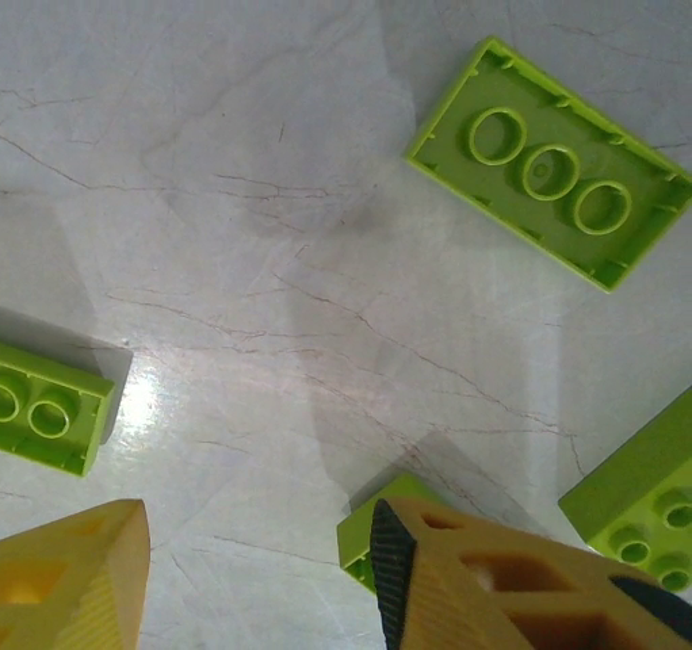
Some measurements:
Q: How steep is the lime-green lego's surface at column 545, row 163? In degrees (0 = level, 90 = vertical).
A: 1 degree.
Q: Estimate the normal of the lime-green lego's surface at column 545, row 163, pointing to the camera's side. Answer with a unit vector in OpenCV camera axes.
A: x=0.06, y=0.33, z=-0.94
